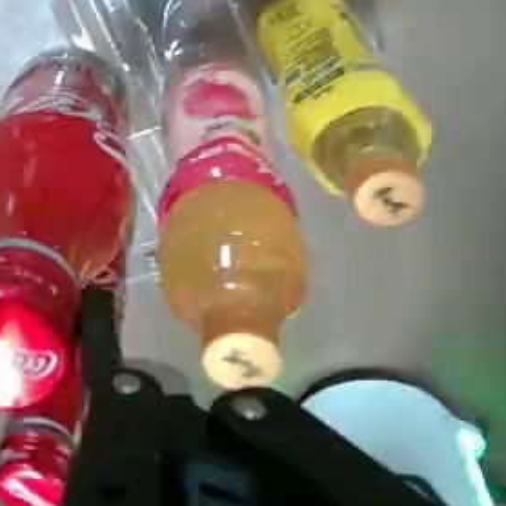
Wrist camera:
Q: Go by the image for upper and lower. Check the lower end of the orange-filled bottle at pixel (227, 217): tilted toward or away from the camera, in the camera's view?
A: Toward.
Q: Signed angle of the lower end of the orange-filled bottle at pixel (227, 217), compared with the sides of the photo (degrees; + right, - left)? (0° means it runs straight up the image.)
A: 6
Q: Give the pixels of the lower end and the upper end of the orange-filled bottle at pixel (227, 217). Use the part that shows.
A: (243, 388) and (212, 59)
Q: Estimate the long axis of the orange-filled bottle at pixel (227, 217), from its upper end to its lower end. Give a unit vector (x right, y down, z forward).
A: x=0.07, y=0.71, z=-0.71
